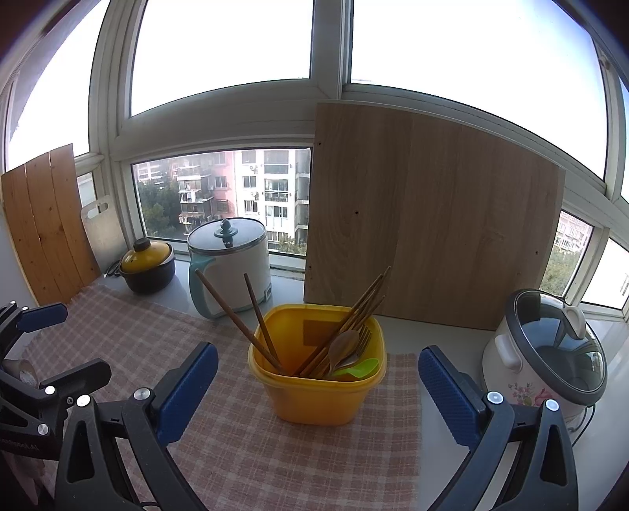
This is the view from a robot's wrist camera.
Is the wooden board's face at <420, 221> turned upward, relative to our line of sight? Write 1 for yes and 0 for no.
0
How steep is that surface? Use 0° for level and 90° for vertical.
82°
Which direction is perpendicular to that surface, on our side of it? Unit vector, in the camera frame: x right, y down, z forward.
(-0.23, 0.32, -0.92)
